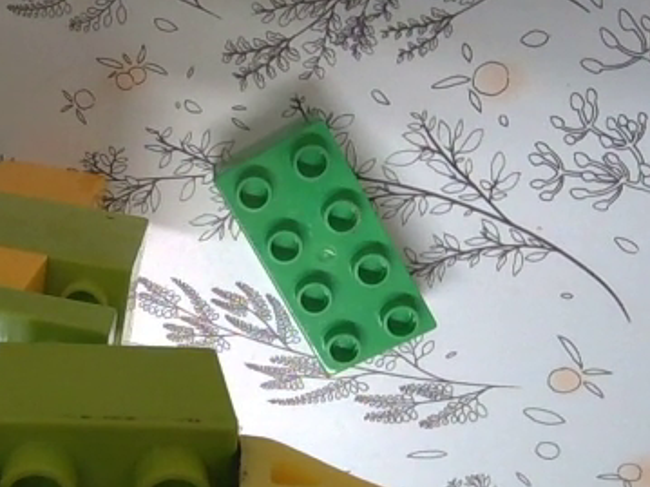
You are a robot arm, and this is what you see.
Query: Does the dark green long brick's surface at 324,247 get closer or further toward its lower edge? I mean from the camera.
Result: Further.
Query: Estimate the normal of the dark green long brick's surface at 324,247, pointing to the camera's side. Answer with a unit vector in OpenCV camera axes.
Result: (0.15, 0.27, -0.95)
